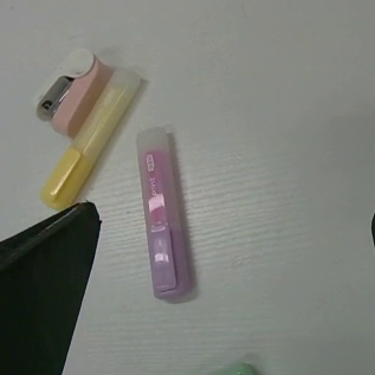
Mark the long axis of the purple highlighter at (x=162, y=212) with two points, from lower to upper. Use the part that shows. (x=173, y=300) and (x=152, y=128)
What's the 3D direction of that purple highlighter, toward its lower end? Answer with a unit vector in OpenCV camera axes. (0.14, 0.92, -0.35)
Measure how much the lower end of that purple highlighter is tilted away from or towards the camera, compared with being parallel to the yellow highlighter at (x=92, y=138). Towards the camera by 14 degrees
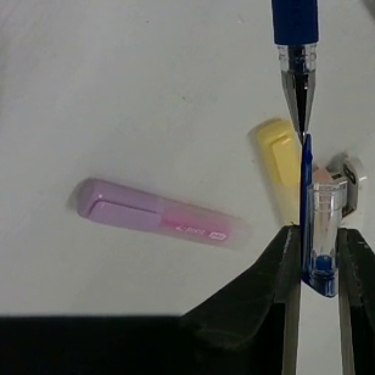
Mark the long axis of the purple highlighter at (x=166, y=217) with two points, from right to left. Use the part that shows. (x=248, y=237) and (x=77, y=196)
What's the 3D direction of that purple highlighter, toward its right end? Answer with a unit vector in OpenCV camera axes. (0.81, 0.26, 0.53)
